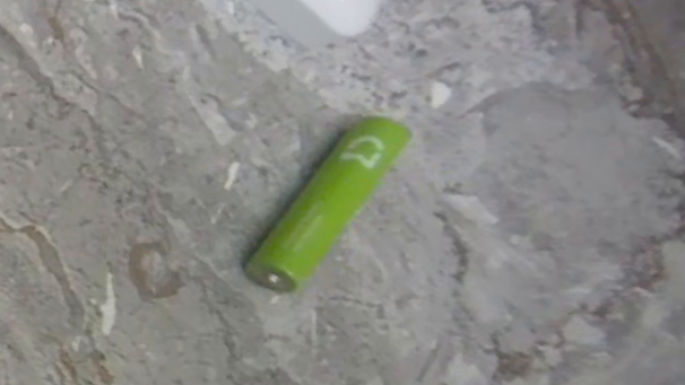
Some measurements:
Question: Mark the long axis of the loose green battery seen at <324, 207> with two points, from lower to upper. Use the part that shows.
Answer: <265, 287> and <390, 119>

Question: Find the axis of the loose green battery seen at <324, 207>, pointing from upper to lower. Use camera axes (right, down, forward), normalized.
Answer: x=-0.40, y=0.73, z=-0.55

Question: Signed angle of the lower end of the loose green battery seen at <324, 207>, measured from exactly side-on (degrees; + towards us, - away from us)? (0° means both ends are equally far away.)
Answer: 33

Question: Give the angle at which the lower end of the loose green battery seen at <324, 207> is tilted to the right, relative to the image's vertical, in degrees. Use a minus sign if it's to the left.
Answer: -36

